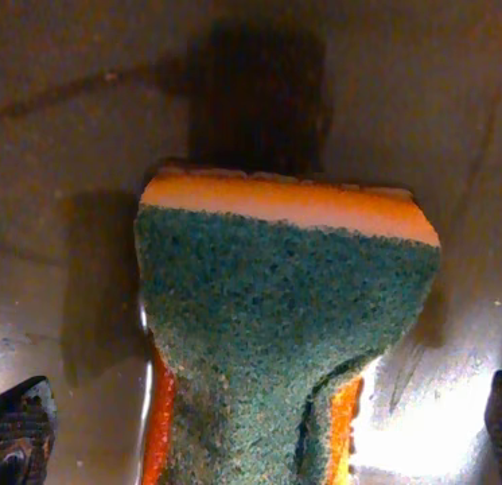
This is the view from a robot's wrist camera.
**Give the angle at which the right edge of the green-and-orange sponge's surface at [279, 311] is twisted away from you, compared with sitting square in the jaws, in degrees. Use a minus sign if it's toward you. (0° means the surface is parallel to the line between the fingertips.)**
0

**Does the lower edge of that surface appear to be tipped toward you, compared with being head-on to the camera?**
nope

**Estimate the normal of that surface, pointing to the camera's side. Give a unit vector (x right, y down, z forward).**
x=-0.05, y=0.24, z=-0.97

